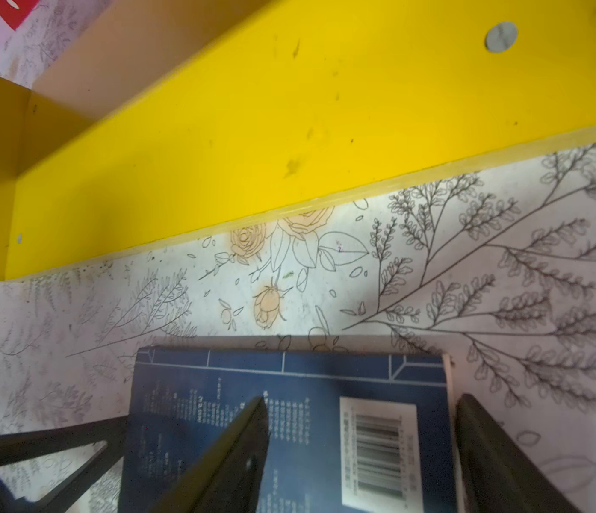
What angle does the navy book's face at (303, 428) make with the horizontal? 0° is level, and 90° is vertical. 3°
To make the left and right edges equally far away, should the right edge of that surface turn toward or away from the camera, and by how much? turn it away from the camera by 39°
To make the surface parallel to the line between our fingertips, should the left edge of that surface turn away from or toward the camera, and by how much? turn it toward the camera by 27°
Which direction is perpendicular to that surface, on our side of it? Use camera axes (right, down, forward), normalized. x=-0.63, y=-0.14, z=-0.76
